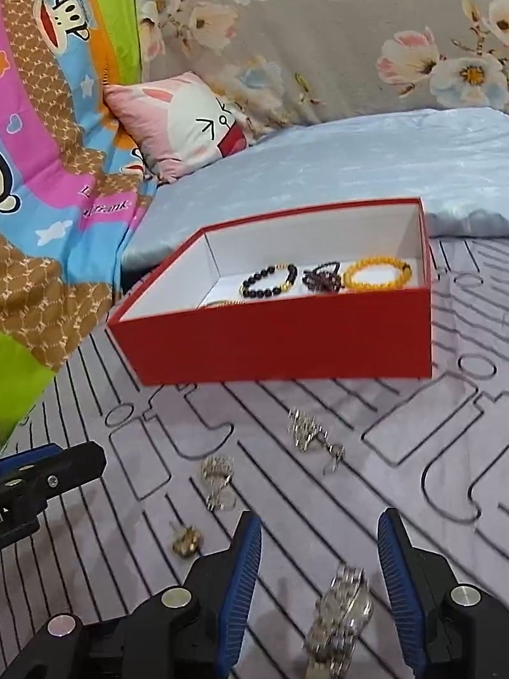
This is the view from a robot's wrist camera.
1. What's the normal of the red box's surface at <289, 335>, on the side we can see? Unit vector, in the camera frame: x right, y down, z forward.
[-0.29, 0.63, -0.72]
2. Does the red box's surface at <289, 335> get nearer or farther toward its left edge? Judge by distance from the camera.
farther
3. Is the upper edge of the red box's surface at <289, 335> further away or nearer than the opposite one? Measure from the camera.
nearer
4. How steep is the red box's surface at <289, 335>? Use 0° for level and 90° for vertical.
90°
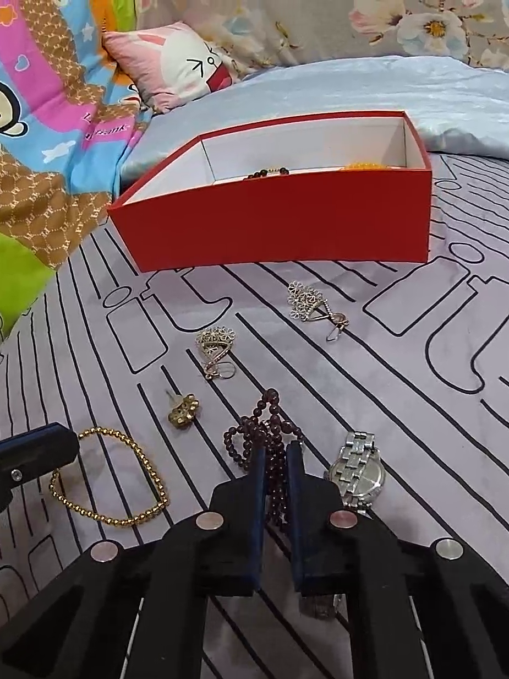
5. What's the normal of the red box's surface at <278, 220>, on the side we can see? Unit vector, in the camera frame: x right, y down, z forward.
[-0.25, 0.78, -0.58]
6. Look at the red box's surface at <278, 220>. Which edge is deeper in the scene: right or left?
left
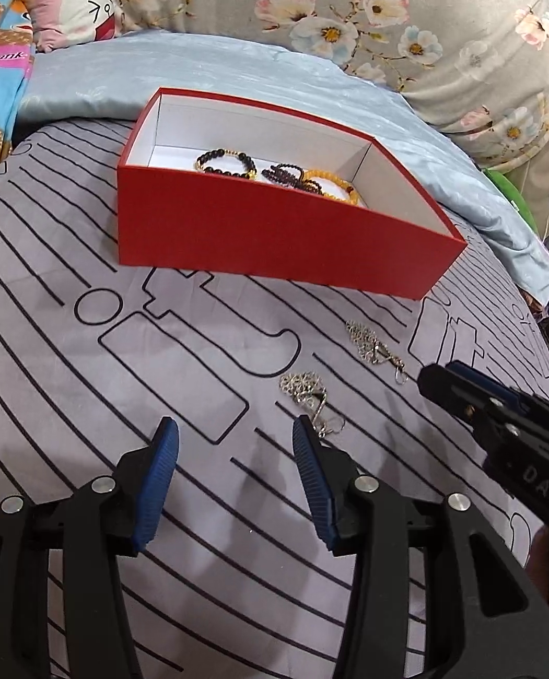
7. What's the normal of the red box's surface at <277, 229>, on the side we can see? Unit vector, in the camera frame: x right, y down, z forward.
[0.14, 0.85, -0.51]
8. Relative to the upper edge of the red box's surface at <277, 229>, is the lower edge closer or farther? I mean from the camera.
farther
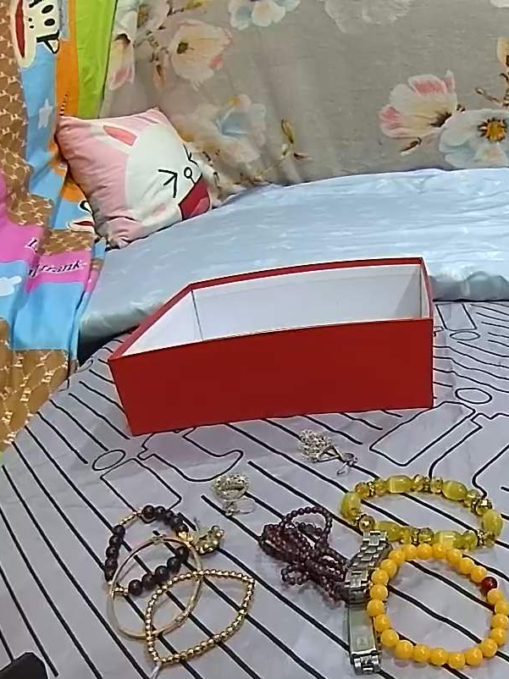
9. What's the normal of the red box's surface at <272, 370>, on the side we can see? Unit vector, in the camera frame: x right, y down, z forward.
[-0.22, 0.39, -0.90]
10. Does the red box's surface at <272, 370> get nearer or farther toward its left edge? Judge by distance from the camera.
farther
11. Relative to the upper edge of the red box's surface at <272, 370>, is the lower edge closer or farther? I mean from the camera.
farther
